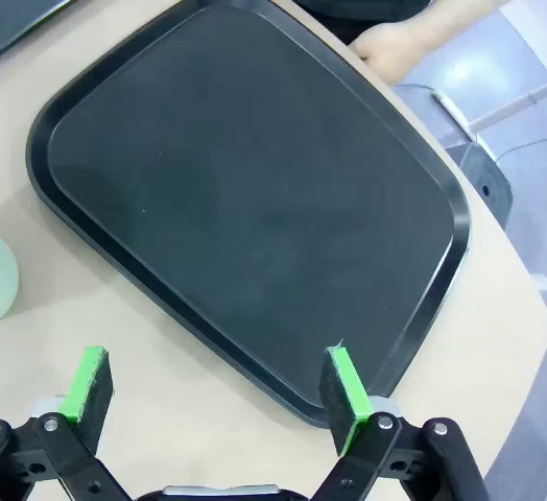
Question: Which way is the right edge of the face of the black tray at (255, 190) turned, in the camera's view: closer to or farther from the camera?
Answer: farther

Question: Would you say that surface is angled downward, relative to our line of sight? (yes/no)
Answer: no

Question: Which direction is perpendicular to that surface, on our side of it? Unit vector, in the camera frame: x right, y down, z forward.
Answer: [0.34, -0.12, -0.93]

